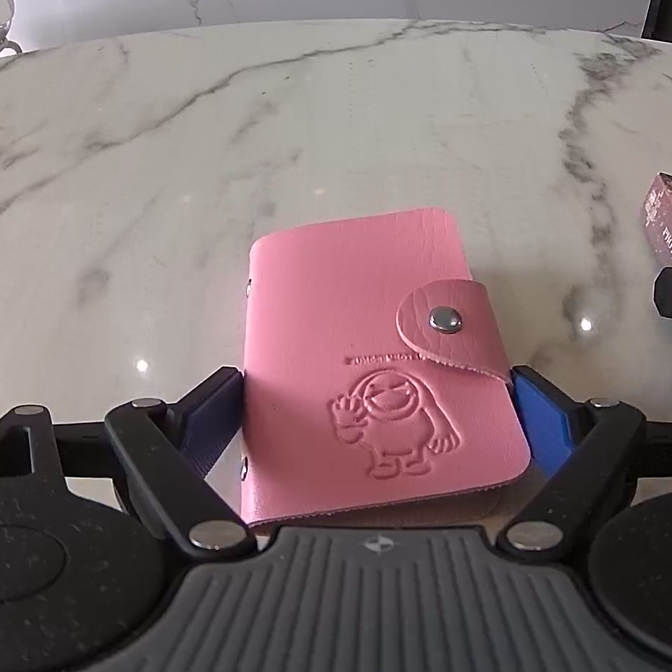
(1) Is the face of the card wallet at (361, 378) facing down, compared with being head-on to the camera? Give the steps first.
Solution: Normal (right, down, forward): (-0.11, -0.52, -0.85)
Result: nope
